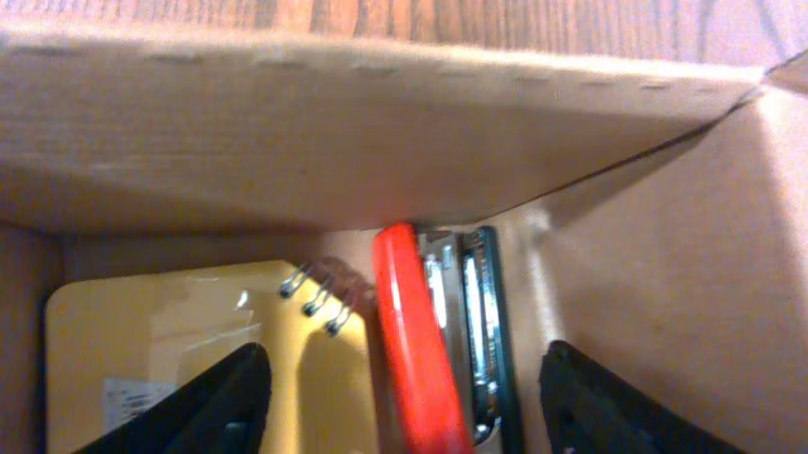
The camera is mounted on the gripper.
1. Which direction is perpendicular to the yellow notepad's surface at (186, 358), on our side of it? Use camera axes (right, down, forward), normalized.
[0.27, -0.19, -0.94]
